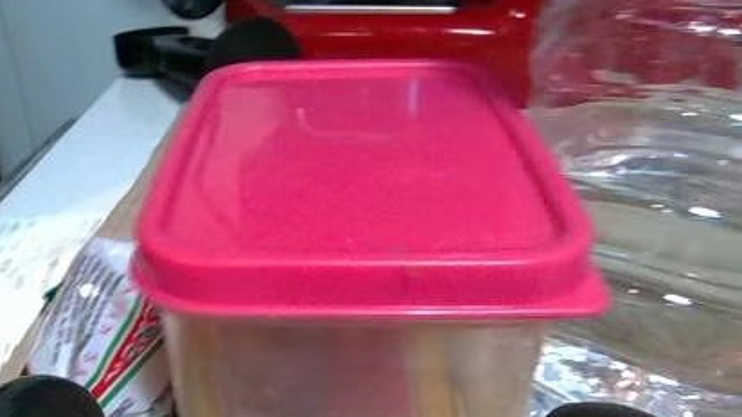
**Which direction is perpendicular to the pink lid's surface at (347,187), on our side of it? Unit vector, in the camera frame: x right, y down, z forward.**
x=0.01, y=-0.89, z=-0.46

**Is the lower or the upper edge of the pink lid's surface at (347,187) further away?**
Upper.

